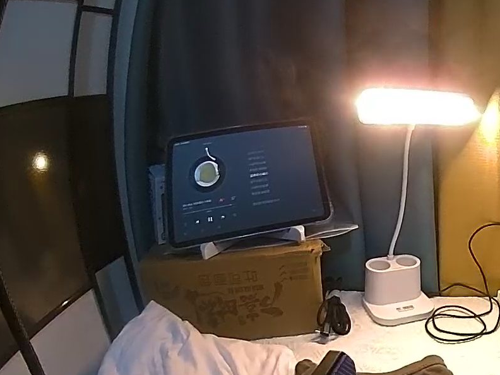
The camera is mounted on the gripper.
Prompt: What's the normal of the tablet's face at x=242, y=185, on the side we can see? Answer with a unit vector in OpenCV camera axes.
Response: [-0.05, -0.43, -0.90]

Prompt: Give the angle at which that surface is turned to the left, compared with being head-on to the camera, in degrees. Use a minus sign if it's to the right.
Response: 4

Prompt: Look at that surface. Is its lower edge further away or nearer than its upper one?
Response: Nearer

